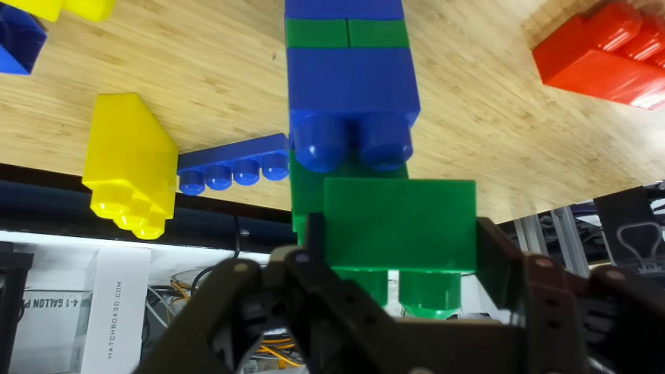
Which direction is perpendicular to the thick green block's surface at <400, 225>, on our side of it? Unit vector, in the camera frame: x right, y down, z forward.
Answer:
[-0.01, -0.16, -0.99]
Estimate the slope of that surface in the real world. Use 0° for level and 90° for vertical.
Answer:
77°.
